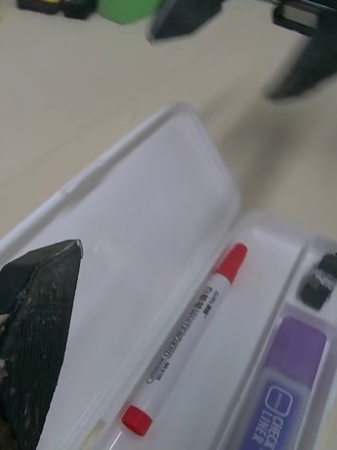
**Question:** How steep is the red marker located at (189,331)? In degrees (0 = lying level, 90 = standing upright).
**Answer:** 1 degree

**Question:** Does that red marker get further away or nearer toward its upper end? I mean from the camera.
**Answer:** further away

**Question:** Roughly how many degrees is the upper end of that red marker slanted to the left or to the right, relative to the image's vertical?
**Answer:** right by 31 degrees

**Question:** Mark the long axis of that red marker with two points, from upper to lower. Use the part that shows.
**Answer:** (242,244) and (130,429)

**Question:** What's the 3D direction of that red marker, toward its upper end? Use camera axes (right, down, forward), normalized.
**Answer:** x=0.51, y=-0.63, z=0.58

